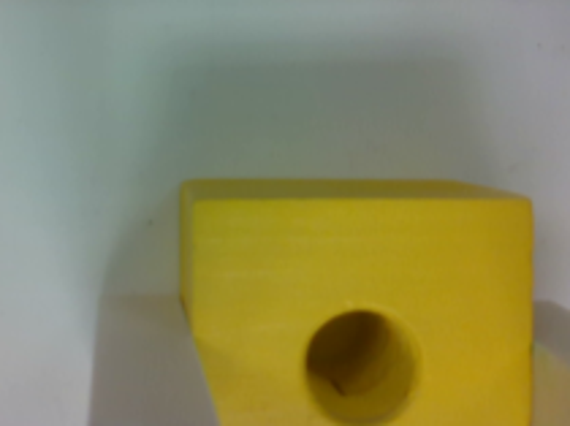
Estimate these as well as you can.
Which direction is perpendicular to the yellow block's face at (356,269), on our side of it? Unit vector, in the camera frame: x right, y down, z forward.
(0.15, 0.14, -0.98)
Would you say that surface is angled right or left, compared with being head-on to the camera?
Right.
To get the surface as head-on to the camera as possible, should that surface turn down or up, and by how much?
Turn it up by 12°.
